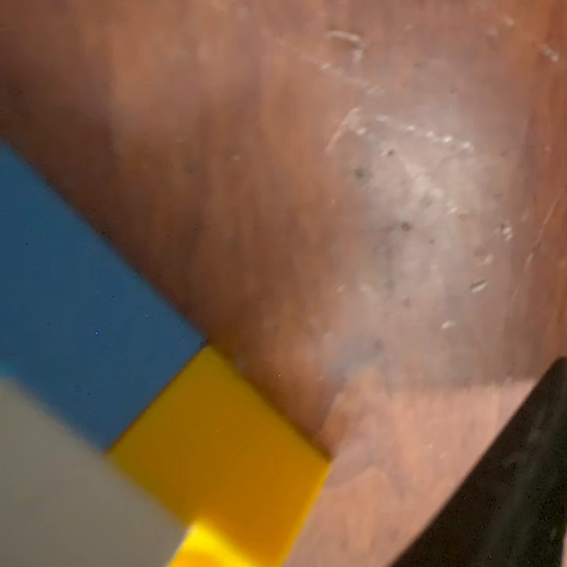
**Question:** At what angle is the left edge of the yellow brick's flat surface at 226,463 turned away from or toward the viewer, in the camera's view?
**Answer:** 38° toward the viewer

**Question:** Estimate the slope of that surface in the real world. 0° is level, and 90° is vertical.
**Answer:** 87°

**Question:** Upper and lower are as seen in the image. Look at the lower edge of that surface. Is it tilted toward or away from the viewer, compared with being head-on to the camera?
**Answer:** toward the viewer

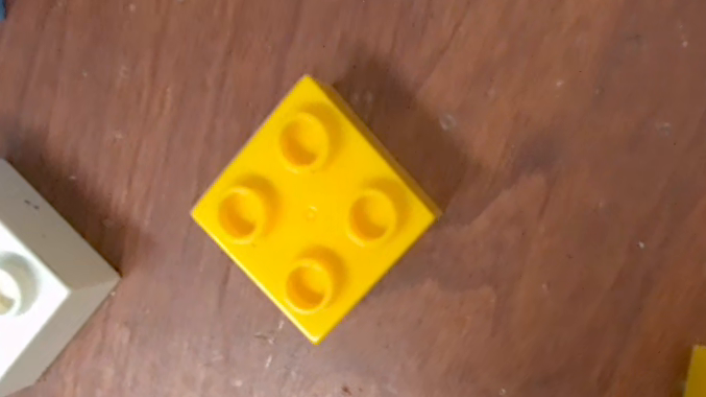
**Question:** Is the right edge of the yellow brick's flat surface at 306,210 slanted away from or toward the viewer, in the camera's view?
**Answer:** toward the viewer

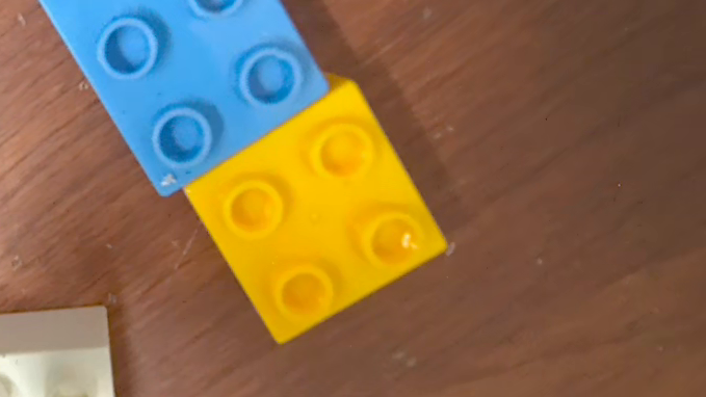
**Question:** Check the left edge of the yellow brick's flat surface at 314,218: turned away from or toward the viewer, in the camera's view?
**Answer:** toward the viewer

